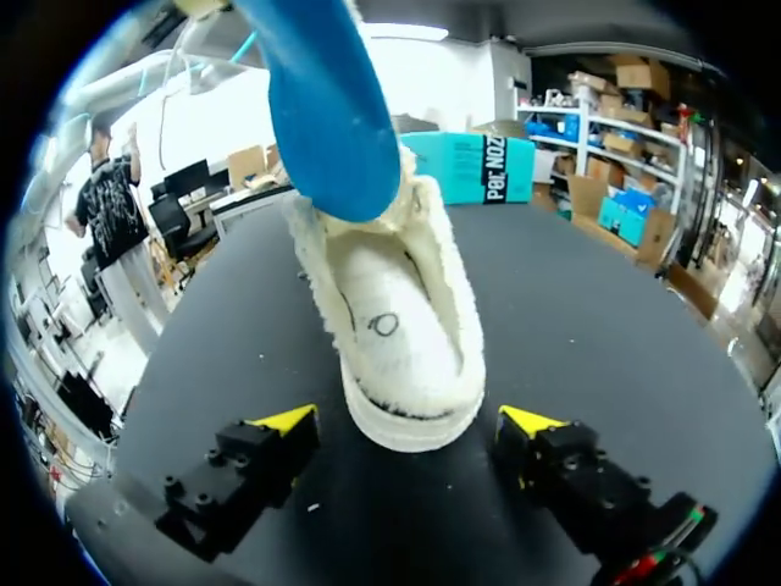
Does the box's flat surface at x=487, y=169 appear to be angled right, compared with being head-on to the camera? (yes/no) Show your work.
Normal (right, down, forward): (0.25, 0.54, -0.81)
Result: Yes.
